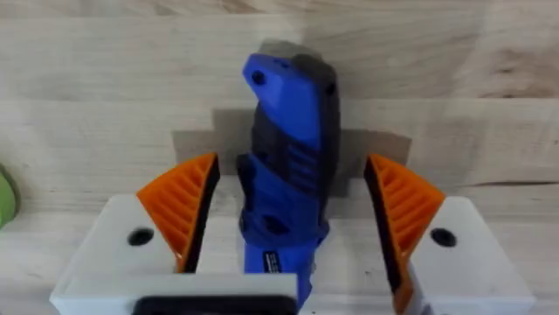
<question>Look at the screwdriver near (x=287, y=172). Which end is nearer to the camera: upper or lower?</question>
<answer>Upper</answer>
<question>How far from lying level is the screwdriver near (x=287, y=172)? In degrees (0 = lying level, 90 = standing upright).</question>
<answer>5°</answer>
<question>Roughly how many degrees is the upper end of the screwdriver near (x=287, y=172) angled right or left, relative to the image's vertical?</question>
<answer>6° right</answer>
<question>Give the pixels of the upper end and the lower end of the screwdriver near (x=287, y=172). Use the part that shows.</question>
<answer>(x=301, y=43) and (x=272, y=309)</answer>
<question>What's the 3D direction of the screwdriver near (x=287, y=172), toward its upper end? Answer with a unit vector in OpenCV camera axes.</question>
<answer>(0.08, -0.89, -0.45)</answer>
